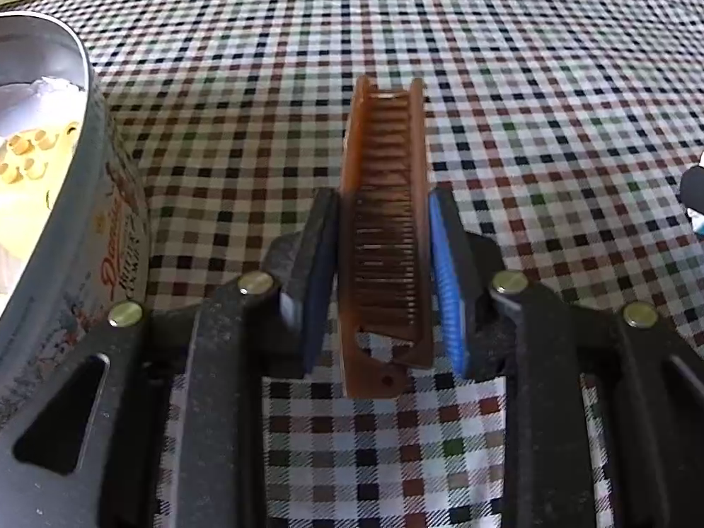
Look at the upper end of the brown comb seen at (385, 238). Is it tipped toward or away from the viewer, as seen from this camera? Away from the viewer.
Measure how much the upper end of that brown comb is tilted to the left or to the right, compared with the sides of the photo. To the left by 1 deg.
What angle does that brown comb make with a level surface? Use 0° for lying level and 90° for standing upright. 14 deg.
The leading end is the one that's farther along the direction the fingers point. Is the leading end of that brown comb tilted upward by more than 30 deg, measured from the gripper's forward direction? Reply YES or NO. YES
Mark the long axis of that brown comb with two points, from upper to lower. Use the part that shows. (383, 75) and (388, 398)
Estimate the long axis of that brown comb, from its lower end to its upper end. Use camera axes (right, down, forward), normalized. [0.02, -0.97, 0.24]
